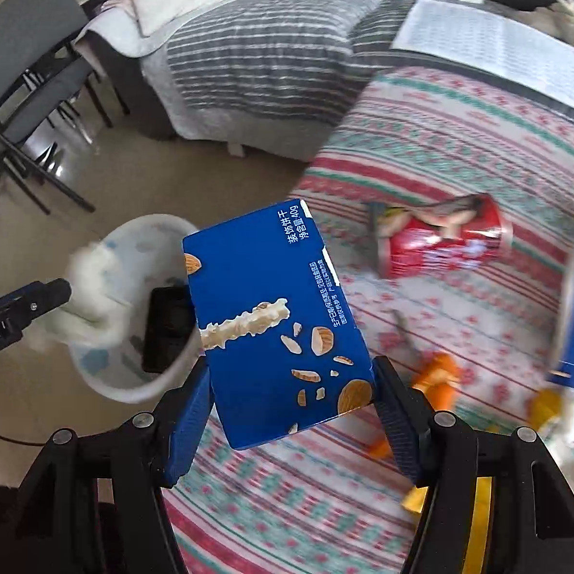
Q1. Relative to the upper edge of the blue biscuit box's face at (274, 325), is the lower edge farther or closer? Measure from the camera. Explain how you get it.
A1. Normal (right, down, forward): [-0.08, -0.30, -0.95]
Result: closer

